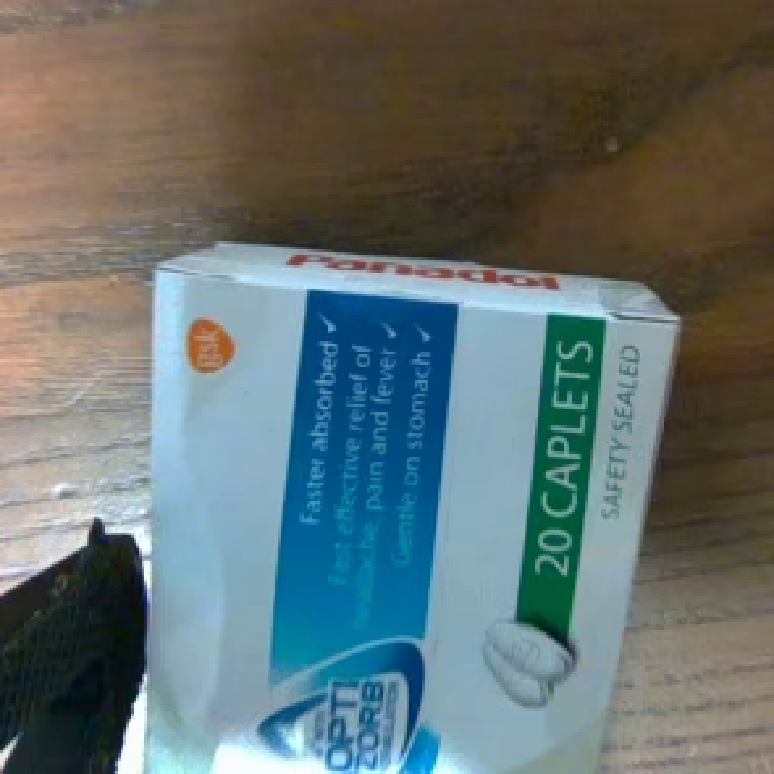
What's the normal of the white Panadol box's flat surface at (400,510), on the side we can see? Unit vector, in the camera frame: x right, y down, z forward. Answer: [-0.07, 0.20, -0.98]
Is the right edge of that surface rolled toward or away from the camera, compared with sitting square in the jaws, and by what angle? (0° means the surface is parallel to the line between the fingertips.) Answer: 3° away.
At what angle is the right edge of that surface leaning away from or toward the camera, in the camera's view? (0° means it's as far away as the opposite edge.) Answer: 3° toward.
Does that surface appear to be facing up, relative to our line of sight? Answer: No.
